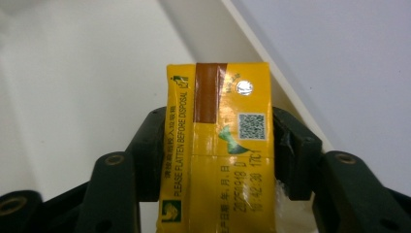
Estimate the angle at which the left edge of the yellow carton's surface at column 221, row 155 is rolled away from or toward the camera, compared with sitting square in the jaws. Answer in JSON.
{"direction": "away", "degrees": 4}
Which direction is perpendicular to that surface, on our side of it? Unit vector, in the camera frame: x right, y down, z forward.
[-0.06, -0.23, -0.97]
